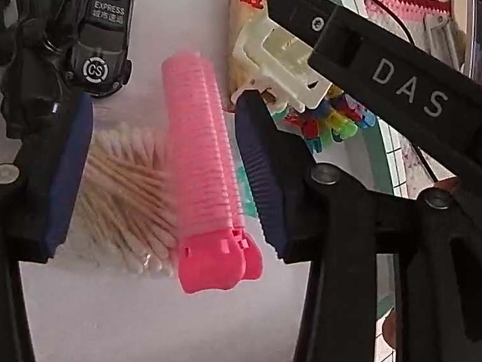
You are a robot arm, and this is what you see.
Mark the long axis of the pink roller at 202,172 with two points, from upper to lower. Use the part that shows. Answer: 187,51 and 214,291
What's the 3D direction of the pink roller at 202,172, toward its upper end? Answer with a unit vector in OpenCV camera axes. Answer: (-0.16, -0.96, 0.21)
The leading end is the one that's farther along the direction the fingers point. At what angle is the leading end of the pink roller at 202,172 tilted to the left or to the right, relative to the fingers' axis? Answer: 4 deg left
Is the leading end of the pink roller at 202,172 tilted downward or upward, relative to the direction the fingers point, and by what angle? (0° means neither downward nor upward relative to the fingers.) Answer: 35 deg up
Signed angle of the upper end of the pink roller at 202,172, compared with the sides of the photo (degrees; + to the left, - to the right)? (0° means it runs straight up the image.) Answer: 6
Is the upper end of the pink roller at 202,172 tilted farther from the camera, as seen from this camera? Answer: yes
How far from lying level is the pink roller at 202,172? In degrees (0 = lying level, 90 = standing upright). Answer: 12 deg
